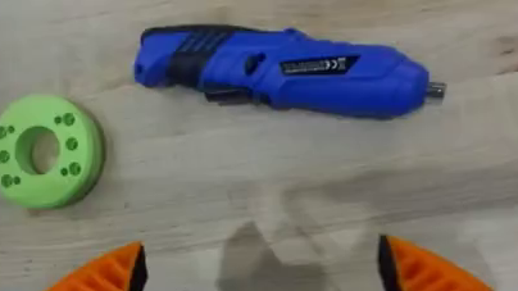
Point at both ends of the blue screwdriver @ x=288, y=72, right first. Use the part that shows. x=443, y=97 and x=134, y=47
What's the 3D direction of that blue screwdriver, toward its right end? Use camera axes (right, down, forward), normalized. x=0.95, y=0.19, z=-0.23
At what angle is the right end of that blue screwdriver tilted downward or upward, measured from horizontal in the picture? Downward by 9°
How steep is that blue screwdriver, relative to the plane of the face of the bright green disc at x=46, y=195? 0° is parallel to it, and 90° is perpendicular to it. 3°
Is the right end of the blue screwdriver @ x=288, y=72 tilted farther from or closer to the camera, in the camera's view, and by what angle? Closer to the camera by 13°
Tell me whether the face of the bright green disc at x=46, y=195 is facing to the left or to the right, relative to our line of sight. To the left
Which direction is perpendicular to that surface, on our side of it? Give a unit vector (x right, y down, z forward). x=-0.15, y=-0.19, z=-0.97
